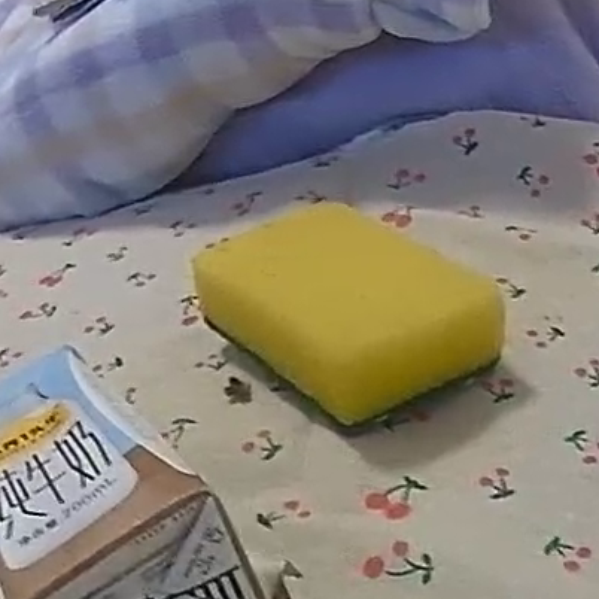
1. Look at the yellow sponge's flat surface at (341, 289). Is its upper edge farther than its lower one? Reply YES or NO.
YES
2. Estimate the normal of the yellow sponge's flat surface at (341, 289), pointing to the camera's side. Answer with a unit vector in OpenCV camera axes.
(-0.14, -0.83, -0.54)
